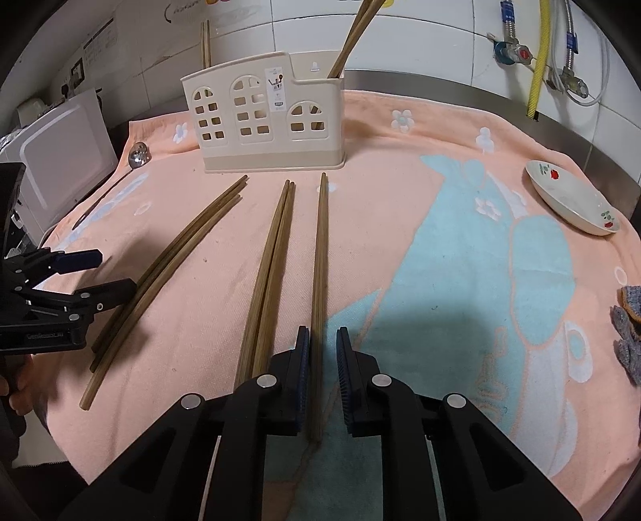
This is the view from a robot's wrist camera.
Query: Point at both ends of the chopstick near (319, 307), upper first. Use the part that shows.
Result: (324, 172) and (313, 441)
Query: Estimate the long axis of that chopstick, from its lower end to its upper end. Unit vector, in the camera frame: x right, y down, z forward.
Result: x=0.03, y=-0.72, z=0.69
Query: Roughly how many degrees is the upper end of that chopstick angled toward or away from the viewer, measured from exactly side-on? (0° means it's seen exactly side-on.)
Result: away from the viewer by 46 deg
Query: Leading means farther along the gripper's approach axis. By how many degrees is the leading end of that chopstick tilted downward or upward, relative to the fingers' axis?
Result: upward by 34 deg
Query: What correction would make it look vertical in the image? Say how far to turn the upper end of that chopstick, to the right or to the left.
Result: turn it to the left by 2 deg
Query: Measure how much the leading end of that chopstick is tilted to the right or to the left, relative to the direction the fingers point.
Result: to the right by 2 deg
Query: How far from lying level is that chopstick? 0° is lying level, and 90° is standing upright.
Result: 1 deg
